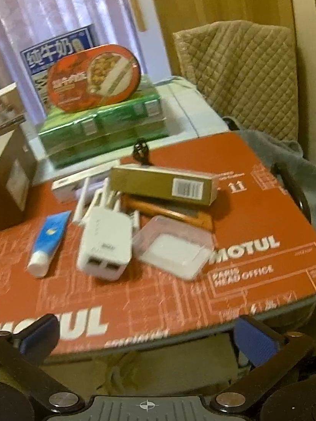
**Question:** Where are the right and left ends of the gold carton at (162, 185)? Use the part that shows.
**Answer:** (216, 195) and (107, 176)

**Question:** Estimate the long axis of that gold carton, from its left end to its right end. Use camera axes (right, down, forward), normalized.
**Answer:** [0.94, 0.19, -0.30]

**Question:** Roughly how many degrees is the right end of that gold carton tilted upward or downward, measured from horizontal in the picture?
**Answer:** 10 deg down

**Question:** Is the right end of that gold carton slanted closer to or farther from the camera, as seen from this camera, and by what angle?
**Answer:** 18 deg closer

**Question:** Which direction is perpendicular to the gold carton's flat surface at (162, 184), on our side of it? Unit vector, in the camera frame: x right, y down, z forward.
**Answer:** [-0.35, 0.21, -0.91]

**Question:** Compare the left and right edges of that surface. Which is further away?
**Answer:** left

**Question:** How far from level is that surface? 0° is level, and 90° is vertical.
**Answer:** 61 deg

